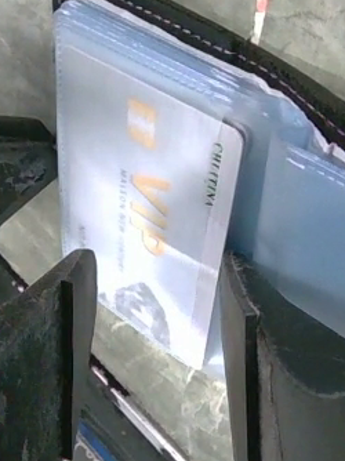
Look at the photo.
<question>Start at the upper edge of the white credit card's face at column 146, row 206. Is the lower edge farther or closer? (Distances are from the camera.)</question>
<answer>farther</answer>
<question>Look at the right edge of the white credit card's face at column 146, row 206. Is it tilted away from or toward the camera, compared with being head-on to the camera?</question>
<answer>toward the camera</answer>
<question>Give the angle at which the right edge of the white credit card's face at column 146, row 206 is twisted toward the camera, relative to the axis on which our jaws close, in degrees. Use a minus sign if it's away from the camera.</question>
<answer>40</answer>
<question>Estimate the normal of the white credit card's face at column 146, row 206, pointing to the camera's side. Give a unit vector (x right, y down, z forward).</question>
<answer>[-0.66, 0.47, -0.58]</answer>
